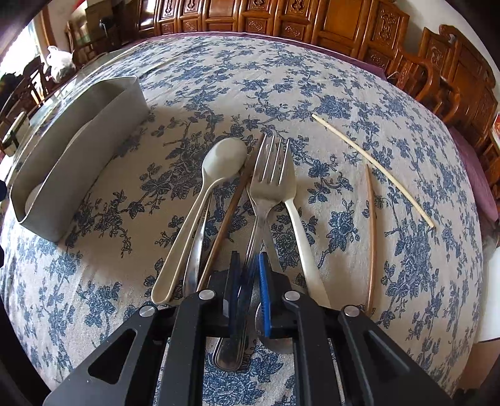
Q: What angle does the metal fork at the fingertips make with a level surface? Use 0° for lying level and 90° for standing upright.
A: 2 degrees
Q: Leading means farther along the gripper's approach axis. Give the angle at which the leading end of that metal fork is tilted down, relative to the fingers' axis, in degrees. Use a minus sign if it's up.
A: -52
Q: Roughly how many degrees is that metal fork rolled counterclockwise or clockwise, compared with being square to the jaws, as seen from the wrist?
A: 14 degrees clockwise
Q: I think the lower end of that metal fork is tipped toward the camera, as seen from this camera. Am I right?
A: yes
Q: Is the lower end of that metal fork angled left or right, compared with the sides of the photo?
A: left
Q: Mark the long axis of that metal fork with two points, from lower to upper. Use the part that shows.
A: x=229, y=371 and x=274, y=137
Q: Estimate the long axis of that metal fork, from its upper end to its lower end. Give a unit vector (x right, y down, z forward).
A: [-0.19, 0.89, -0.42]
